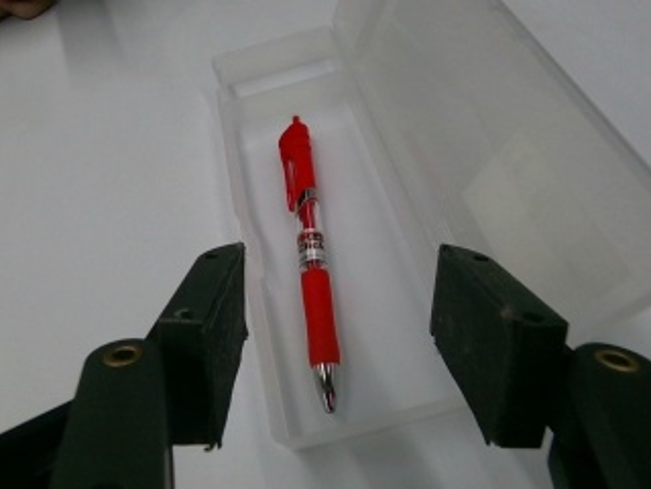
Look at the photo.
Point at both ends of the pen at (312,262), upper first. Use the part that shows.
(292,117) and (332,412)
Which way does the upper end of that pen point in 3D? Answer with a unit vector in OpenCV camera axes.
[-0.13, -0.84, 0.53]
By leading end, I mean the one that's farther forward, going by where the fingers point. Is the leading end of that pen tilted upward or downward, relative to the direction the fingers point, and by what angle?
Up by 40°
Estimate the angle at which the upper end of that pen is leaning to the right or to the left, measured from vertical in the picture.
Left by 8°
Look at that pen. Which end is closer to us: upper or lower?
Lower
